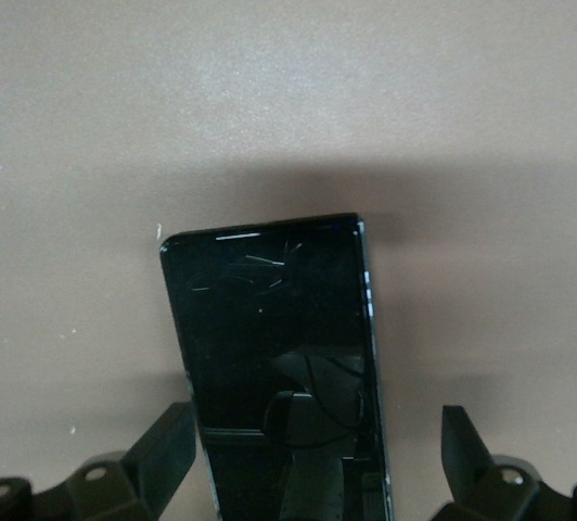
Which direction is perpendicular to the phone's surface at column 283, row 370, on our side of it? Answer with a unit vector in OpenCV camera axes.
(-0.17, 0.22, -0.96)
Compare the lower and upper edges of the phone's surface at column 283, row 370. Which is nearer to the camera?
The upper edge
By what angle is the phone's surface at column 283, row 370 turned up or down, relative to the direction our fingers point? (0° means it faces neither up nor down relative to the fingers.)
Down by 7°
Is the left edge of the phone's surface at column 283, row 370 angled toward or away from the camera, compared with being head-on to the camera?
Away from the camera
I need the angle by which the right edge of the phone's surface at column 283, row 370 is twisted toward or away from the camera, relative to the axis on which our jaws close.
Toward the camera by 2°
